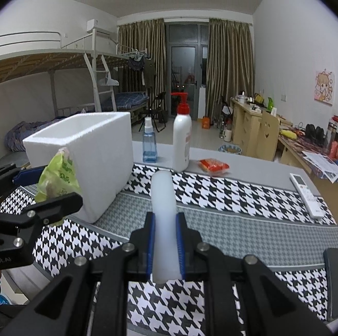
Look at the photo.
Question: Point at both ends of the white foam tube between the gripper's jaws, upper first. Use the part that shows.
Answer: x=161, y=170 and x=167, y=283

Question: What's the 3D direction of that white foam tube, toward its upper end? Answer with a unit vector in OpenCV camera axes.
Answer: x=-0.07, y=-0.67, z=0.74

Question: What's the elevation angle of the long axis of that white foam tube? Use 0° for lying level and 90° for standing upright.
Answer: 11°.

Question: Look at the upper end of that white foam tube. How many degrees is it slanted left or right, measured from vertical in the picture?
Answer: 3° left.

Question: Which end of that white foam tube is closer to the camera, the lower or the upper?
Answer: Lower.

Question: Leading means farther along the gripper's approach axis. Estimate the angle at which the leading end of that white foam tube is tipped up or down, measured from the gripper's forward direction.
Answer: 30° up.

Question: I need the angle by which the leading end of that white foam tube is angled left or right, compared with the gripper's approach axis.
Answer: 4° left.

